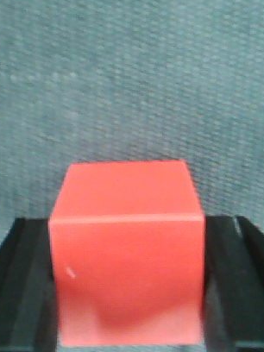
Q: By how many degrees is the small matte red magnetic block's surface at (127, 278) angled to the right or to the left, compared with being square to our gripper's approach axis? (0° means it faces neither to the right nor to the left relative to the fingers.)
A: To the left by 1 degree.
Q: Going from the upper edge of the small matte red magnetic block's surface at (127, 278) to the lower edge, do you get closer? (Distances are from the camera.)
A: No.
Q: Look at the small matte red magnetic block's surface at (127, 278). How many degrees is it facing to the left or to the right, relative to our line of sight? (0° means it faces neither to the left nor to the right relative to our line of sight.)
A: To the left by 1 degree.
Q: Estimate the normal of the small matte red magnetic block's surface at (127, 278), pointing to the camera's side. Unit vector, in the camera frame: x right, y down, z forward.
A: (0.00, 0.39, -0.92)
